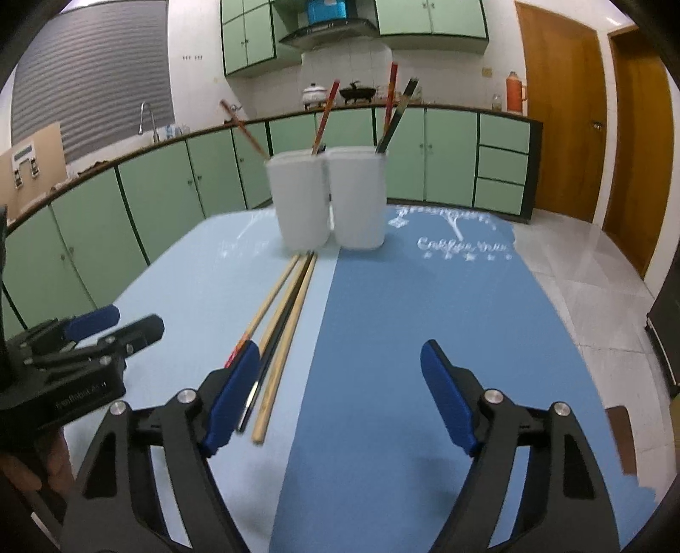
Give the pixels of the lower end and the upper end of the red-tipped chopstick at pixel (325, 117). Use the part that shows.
(313, 155) and (337, 80)
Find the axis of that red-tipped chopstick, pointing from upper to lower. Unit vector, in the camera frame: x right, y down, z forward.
x=-0.29, y=0.55, z=0.78
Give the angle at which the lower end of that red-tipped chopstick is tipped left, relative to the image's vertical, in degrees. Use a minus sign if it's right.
18
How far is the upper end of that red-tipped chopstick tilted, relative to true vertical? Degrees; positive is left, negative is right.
-22
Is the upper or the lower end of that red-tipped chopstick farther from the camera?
lower
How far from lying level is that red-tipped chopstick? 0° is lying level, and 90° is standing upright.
61°
